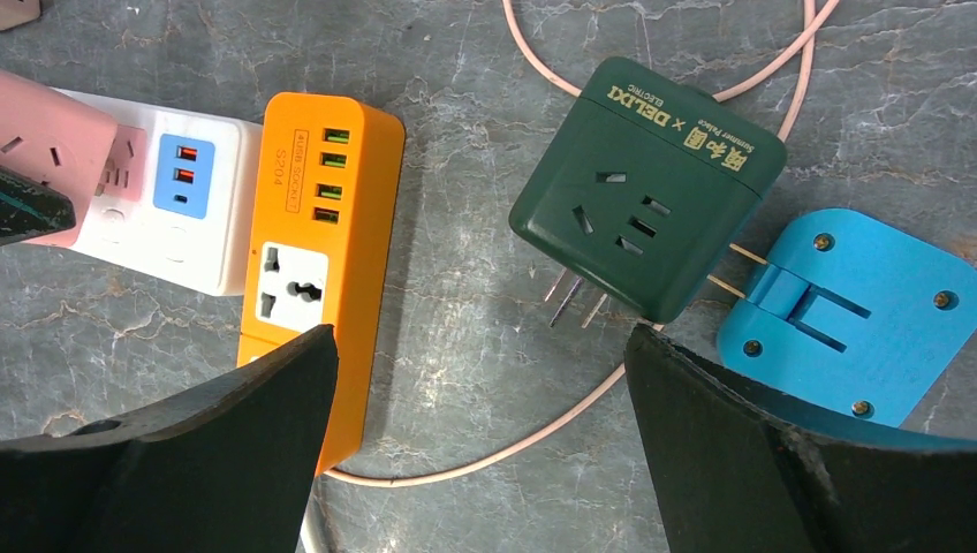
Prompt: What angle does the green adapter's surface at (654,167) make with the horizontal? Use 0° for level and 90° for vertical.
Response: 1 deg

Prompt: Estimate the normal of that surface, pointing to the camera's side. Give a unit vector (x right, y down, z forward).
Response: x=-0.31, y=0.06, z=-0.95

